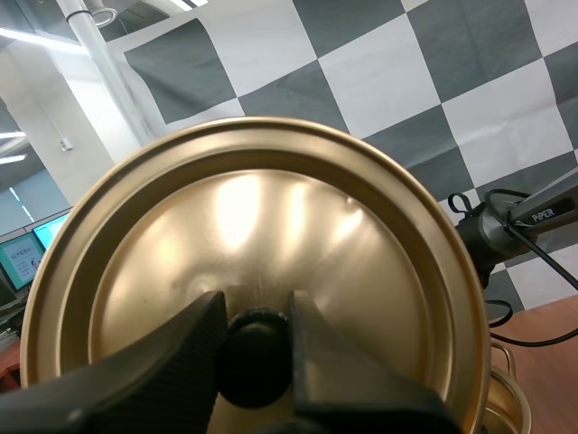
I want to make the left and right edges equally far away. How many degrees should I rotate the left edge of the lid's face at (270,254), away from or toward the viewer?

turn it toward the viewer by 4 degrees

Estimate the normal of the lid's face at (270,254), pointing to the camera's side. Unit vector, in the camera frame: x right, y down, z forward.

(-0.01, -0.13, -0.99)

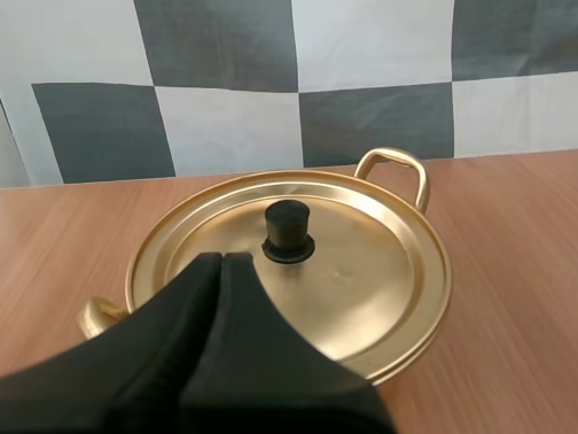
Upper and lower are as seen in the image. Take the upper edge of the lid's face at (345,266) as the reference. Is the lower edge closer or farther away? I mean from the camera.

closer

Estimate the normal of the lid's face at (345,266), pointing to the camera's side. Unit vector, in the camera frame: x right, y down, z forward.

(0.00, -0.83, -0.56)

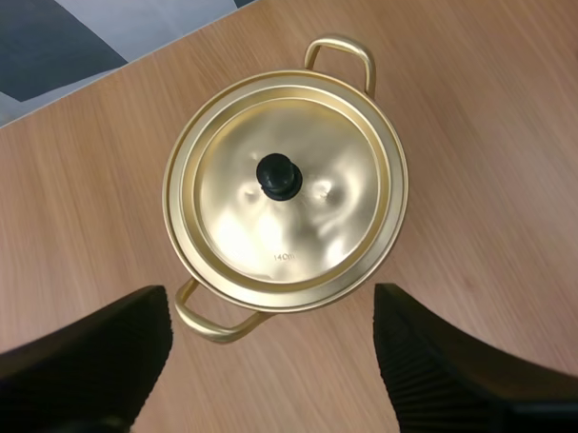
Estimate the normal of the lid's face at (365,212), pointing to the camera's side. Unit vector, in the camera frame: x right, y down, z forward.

(-0.22, -0.20, -0.95)

